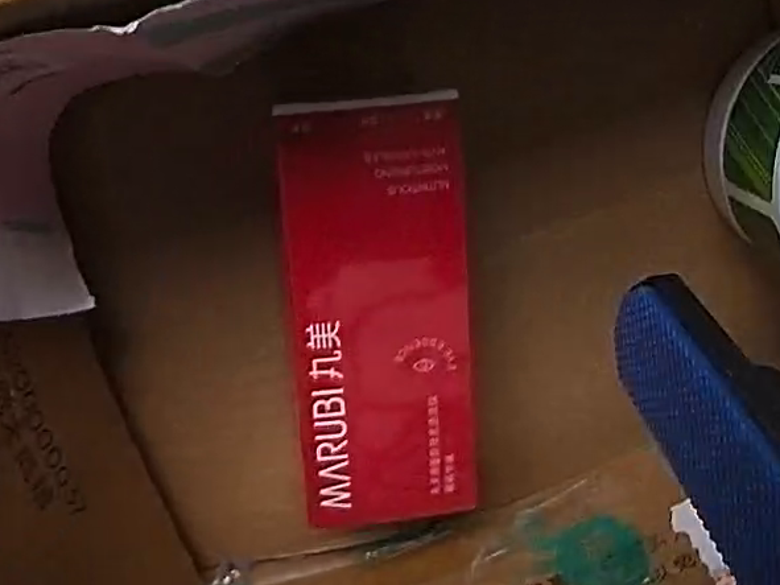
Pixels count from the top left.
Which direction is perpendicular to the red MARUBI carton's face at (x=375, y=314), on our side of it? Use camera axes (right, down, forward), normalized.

x=0.14, y=0.26, z=-0.96

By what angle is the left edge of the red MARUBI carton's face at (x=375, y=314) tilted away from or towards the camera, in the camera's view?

Towards by 7°

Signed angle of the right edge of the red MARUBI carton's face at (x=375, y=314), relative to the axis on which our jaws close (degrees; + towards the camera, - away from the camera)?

1

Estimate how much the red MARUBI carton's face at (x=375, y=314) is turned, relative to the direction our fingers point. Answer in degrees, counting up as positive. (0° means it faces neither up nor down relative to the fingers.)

18

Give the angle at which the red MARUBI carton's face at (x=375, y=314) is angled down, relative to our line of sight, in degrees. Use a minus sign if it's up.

17

